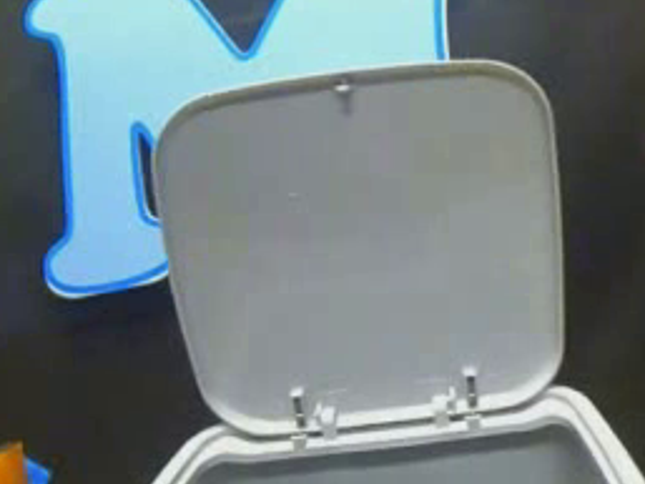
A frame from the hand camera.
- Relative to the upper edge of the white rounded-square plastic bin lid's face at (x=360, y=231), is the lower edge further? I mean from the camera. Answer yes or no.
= yes
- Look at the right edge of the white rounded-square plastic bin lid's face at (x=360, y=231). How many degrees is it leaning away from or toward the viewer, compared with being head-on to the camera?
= toward by 4°
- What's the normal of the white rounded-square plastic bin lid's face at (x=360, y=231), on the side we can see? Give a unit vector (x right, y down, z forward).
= [-0.11, 0.18, -0.98]
